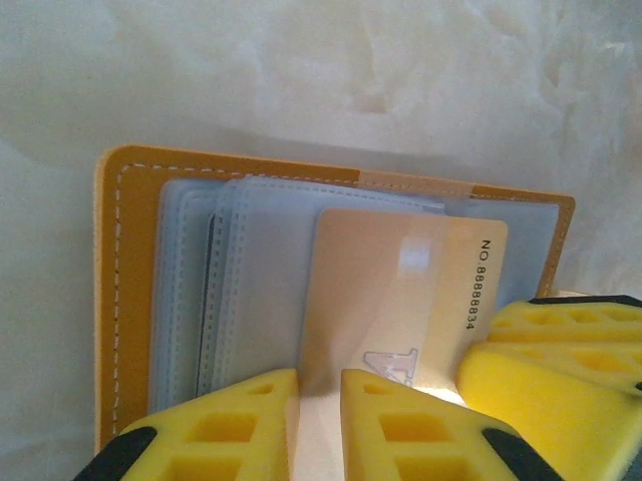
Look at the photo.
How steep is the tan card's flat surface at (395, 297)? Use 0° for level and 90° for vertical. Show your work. Normal (right, down, forward): x=0.41, y=0.24, z=-0.88
Up: x=0.56, y=0.22, z=-0.80
Result: 10°
